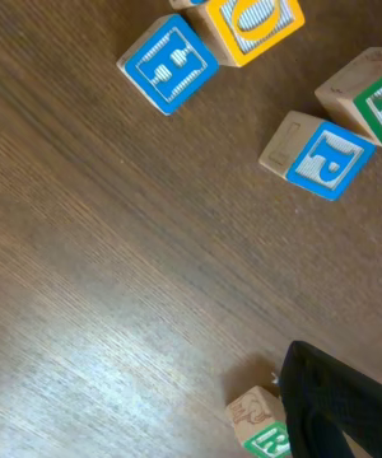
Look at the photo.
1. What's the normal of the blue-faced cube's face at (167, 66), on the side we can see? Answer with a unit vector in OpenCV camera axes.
(0.25, 0.41, -0.87)
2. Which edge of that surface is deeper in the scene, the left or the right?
Right
